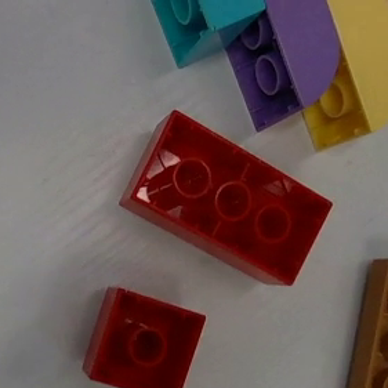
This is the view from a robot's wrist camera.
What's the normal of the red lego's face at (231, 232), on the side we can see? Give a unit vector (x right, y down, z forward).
x=0.30, y=-0.14, z=-0.94
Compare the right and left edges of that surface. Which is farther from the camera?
Right.
